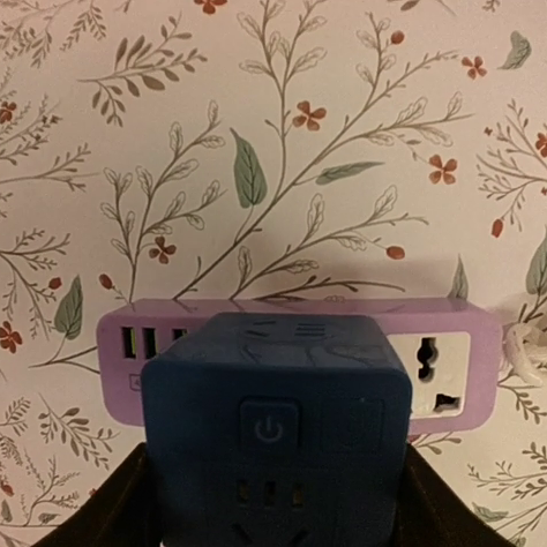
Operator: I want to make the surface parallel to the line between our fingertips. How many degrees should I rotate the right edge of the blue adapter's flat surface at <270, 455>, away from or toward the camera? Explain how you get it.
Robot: Normal (right, down, forward): x=-0.10, y=0.03, z=-0.99
Line between the fingertips: x=1.00, y=0.00, z=0.00
Result: Turn it away from the camera by 6 degrees.
